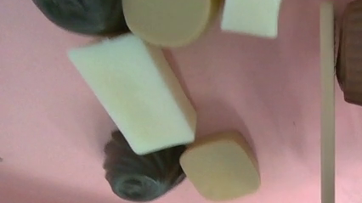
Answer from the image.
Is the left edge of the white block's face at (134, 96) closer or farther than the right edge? Farther
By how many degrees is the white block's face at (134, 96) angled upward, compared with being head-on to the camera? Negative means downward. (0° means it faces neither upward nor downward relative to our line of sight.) -26
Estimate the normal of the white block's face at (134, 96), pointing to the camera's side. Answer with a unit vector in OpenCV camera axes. x=-0.19, y=0.43, z=-0.88
